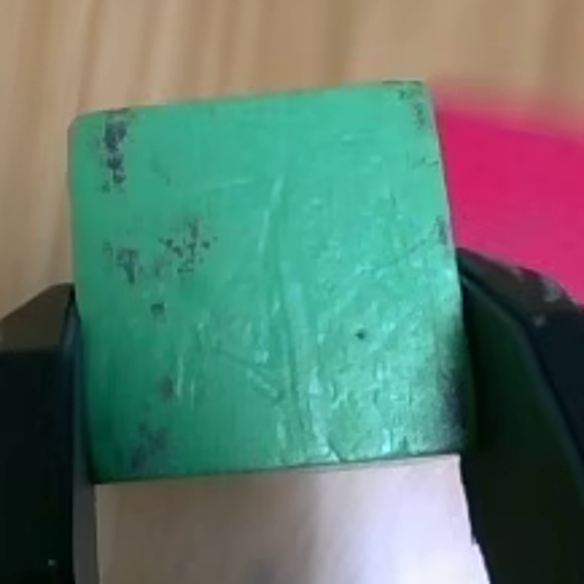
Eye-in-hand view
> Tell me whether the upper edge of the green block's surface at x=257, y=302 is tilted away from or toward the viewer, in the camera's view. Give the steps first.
Normal (right, down, forward): (0.06, -0.20, -0.98)
Result: away from the viewer
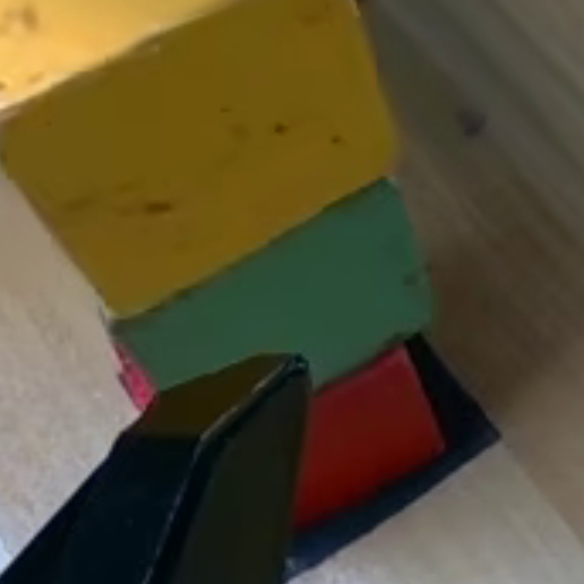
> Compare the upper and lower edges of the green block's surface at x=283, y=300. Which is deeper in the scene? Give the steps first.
Normal (right, down, forward): (0.45, 0.70, -0.56)
Result: the lower edge
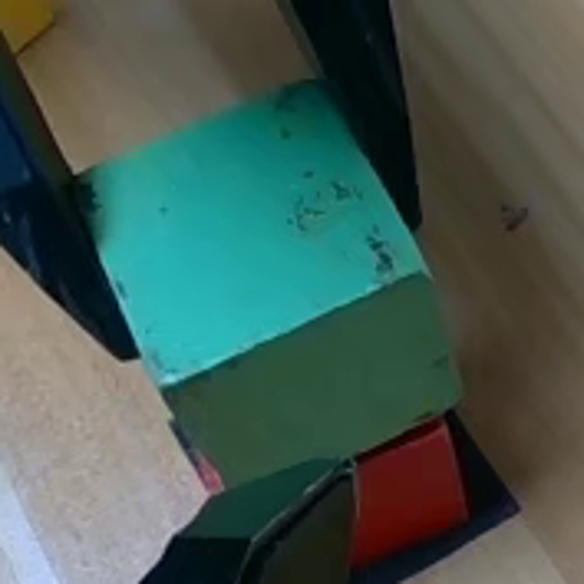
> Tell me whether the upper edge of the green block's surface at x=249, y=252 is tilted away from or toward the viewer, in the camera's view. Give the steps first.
Normal (right, down, forward): (-0.20, -0.56, -0.80)
Result: away from the viewer
